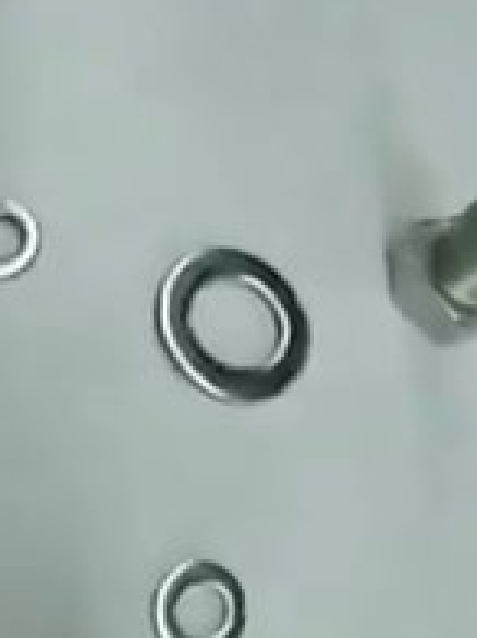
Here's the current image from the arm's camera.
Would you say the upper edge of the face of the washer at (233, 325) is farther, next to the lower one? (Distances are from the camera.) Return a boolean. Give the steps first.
Normal (right, down, forward): (0.36, -0.42, -0.84)
Result: true
